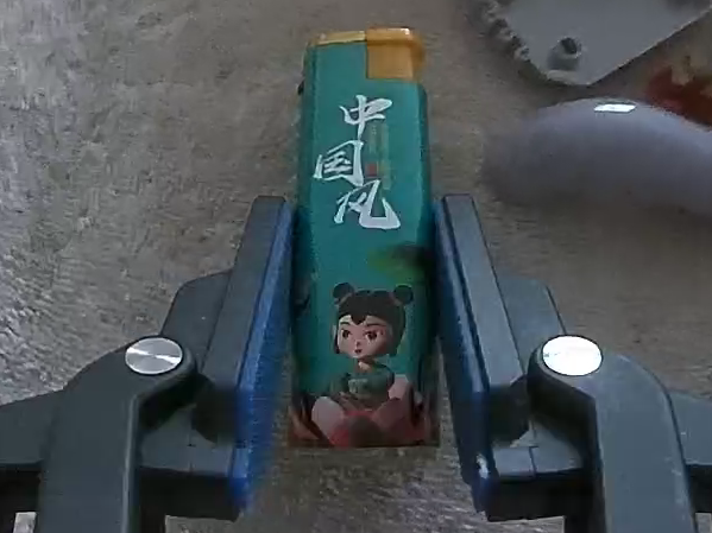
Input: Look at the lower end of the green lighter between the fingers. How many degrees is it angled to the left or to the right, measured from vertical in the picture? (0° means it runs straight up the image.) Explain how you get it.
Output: Ends: lower x=369, y=446; upper x=358, y=29
Result: to the right by 1°
